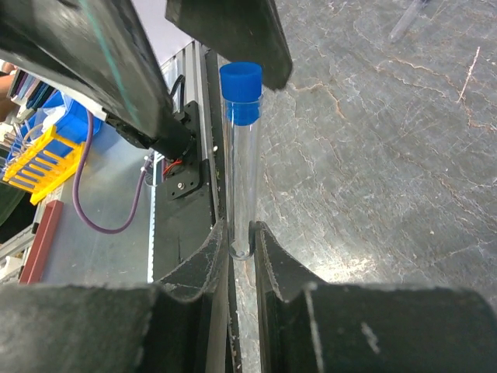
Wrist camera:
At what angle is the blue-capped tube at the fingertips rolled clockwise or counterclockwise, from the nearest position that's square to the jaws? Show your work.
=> Ends: upper [245, 62]; lower [240, 259]
Axis, lower to upper (right, down, forward): [0.03, -0.76, -0.65]
Fingers: [-0.01, -0.76, 0.65]
Result: Clockwise by 2°.
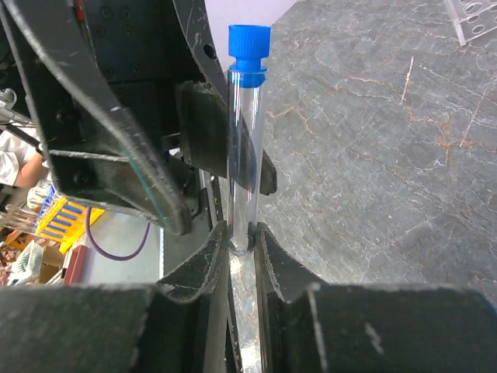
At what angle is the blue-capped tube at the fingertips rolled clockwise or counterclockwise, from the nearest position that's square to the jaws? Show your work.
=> Ends: upper [247, 25]; lower [242, 254]
Axis, lower to upper (right, down, forward): [0.03, -0.85, -0.52]
Fingers: [-0.01, -0.76, 0.65]
Result: Clockwise by 2°.
